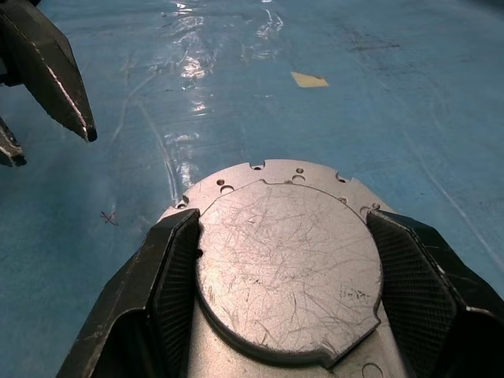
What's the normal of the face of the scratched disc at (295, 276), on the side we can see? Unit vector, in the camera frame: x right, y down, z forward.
[-0.01, -0.69, -0.72]

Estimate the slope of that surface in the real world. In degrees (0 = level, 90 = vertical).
1°

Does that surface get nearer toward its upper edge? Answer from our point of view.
nope

